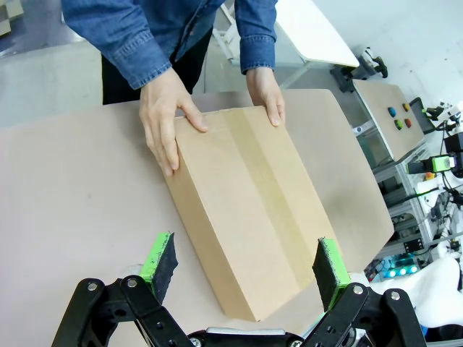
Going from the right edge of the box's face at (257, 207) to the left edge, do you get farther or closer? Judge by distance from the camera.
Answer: Closer.
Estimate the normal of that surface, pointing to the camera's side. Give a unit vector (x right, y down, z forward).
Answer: (0.47, -0.36, -0.81)
